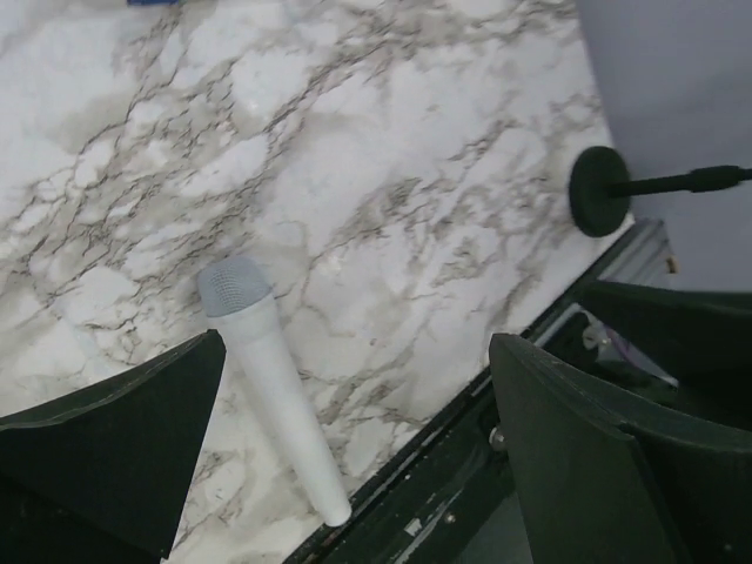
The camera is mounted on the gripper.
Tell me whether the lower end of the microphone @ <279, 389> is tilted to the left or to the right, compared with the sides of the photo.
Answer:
Right
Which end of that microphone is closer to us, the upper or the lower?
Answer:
Upper
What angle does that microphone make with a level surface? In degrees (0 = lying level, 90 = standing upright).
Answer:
5°
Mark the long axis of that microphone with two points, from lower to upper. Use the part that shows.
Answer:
<343, 523> and <219, 261>
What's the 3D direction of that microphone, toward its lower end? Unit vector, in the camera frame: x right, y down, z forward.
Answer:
(0.30, 0.89, 0.35)
